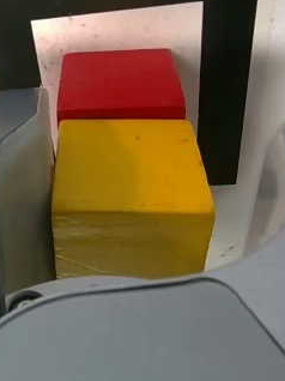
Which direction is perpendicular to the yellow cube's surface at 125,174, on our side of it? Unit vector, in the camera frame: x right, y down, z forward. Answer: [0.08, -0.69, -0.72]
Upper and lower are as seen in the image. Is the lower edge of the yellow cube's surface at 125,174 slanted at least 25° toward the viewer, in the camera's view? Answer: yes
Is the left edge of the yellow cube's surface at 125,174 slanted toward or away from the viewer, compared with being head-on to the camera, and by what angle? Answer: toward by 5°
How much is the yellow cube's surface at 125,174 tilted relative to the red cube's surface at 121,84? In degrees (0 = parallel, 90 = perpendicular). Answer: 4°
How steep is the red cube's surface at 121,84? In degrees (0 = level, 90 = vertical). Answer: 90°
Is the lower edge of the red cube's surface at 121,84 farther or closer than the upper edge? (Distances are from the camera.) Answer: closer
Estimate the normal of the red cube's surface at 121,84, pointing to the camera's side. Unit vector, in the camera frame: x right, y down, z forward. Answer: [0.04, -0.73, -0.69]
